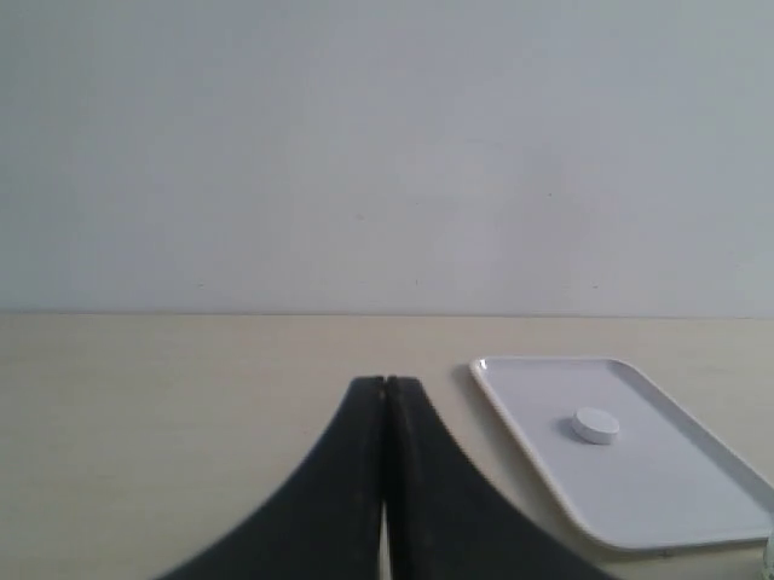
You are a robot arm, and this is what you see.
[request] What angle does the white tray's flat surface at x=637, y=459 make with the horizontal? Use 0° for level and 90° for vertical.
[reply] 0°.
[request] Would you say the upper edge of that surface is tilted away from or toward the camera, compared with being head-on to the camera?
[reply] Away from the camera.
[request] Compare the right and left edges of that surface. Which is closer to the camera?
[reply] The left edge.
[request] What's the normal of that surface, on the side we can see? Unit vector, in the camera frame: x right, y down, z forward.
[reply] [0.12, -0.92, -0.37]
